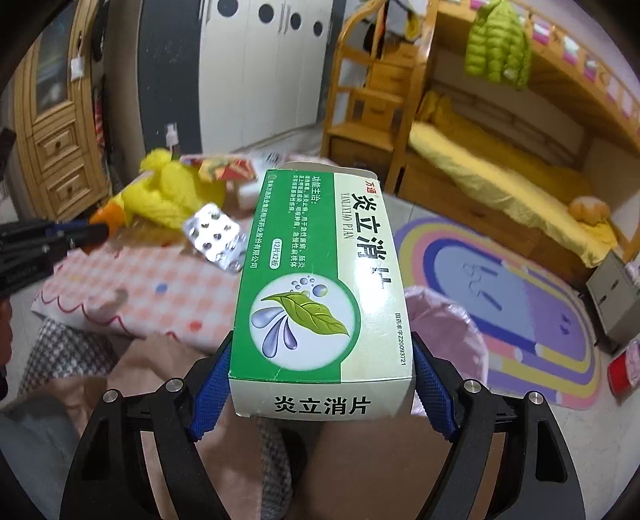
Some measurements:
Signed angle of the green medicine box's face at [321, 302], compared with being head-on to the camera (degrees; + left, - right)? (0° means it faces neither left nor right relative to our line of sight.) -2
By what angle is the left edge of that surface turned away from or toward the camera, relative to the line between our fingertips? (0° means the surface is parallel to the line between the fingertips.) toward the camera by 2 degrees
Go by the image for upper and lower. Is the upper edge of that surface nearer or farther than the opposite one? farther
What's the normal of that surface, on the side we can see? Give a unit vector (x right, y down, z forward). (0.03, -0.57, -0.82)
